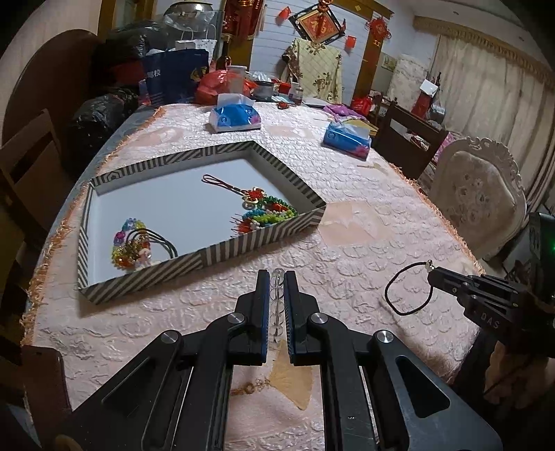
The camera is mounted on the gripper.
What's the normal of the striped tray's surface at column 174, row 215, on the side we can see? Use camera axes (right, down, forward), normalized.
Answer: (0.16, -0.69, -0.70)
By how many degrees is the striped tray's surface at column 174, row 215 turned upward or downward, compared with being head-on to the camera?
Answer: 47° upward
